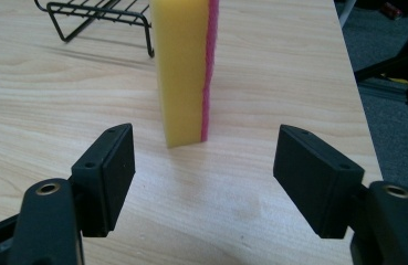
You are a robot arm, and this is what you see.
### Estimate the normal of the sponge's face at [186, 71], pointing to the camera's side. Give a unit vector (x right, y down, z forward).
x=0.21, y=0.76, z=-0.61

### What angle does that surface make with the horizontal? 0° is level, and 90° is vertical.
89°

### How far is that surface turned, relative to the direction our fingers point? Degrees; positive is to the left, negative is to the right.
-11

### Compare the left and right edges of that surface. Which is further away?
right

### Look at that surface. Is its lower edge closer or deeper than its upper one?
deeper

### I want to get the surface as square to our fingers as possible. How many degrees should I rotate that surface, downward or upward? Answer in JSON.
{"turn": "up", "degrees": 33}

